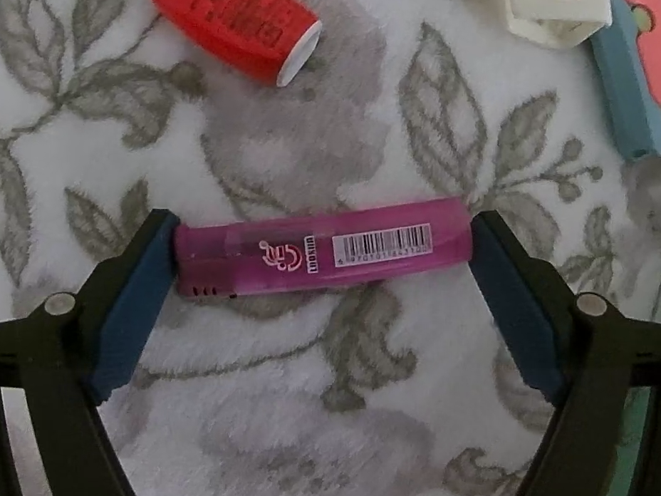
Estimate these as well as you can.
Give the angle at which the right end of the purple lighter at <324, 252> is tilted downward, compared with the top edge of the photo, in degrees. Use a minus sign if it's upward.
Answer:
-8
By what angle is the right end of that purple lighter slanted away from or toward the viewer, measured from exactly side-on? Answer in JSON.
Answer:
{"direction": "away", "degrees": 1}
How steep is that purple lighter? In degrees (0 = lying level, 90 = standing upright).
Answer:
2 degrees
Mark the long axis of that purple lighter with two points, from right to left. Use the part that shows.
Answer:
<471, 227> and <175, 266>
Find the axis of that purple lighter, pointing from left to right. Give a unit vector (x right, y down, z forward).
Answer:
x=0.99, y=-0.14, z=0.04
